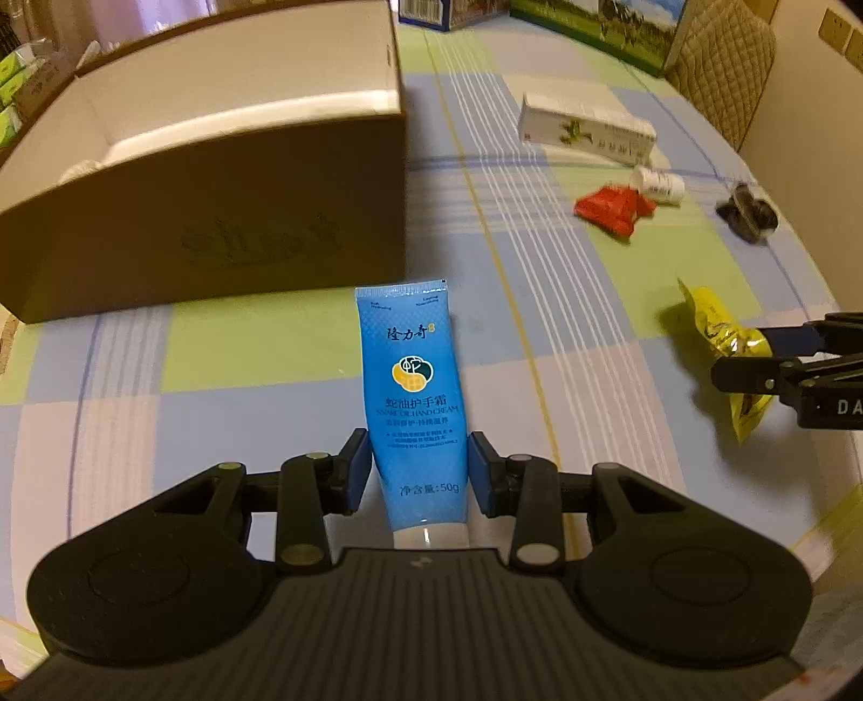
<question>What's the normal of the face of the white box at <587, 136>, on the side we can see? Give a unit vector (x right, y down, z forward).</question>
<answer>(-0.09, 0.87, -0.49)</answer>
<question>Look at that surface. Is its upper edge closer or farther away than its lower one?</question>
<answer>closer</answer>
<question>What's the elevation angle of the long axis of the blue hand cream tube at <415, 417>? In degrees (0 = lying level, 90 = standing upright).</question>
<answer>3°</answer>
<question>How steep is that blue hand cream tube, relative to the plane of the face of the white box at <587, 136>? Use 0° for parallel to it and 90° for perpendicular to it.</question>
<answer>78°</answer>
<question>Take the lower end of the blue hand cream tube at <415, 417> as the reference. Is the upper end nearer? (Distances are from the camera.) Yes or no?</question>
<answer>no</answer>
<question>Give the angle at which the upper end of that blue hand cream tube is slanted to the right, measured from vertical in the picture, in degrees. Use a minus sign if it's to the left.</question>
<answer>-6</answer>
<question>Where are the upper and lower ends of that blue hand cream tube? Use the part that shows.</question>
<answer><401, 282> and <431, 551></answer>
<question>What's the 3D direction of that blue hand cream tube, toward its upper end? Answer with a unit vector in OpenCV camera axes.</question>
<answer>(-0.12, -0.87, 0.47)</answer>
